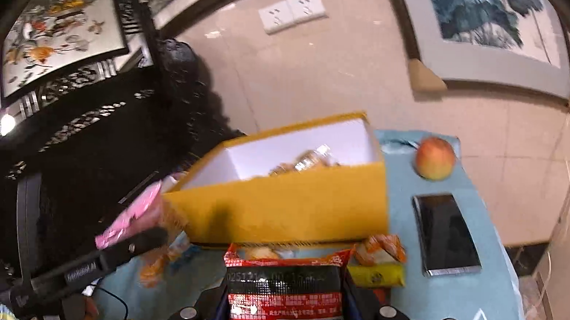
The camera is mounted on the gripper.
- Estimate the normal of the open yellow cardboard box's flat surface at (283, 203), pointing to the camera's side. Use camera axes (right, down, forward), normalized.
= [-0.25, 0.44, -0.86]
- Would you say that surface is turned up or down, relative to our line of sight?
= down
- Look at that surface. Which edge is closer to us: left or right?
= the right edge
